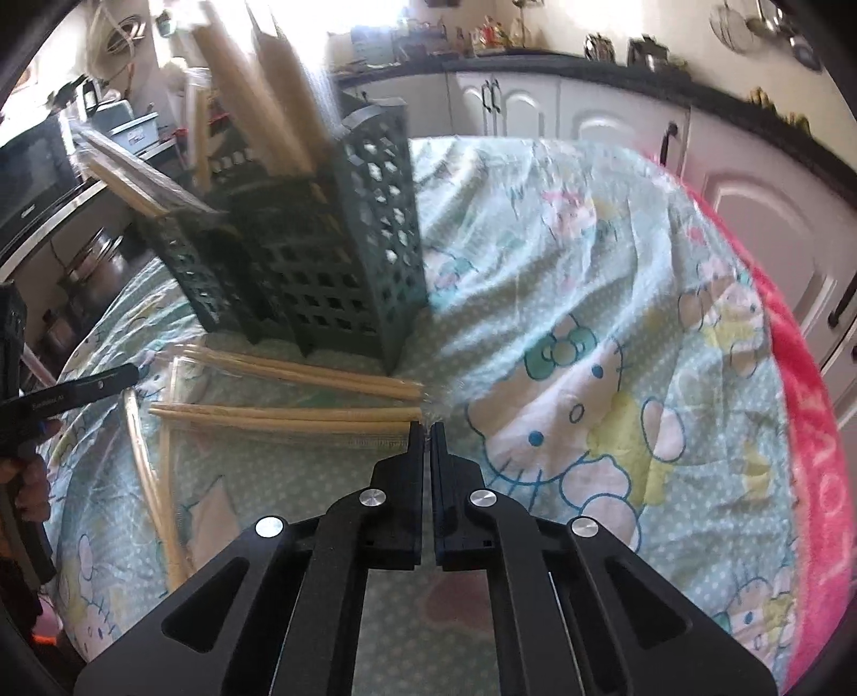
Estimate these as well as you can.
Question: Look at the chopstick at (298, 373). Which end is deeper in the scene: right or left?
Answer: left

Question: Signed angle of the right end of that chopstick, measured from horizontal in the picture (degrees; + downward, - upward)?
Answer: 10

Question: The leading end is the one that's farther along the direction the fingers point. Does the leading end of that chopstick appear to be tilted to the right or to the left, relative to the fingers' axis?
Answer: left

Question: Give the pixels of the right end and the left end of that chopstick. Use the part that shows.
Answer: (423, 392) and (176, 349)

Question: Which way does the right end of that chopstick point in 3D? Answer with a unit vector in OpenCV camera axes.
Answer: [0.96, 0.10, -0.25]

